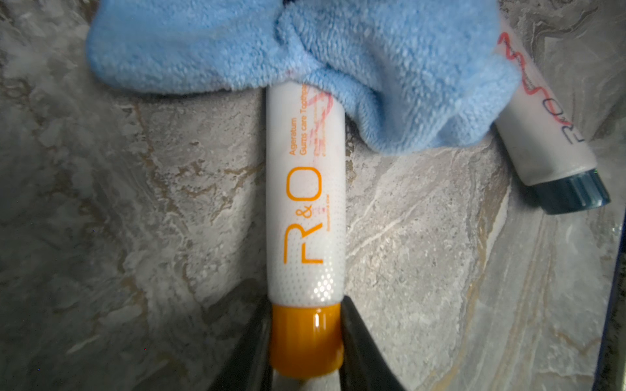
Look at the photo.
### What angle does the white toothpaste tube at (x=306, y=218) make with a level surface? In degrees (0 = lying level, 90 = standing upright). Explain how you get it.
Ends: upper (x=308, y=81); lower (x=304, y=378)
Axis, lower to upper (right, down, forward): x=0.01, y=-0.98, z=0.19
Up: x=0.22, y=-0.16, z=-0.96
Result: 1 degree

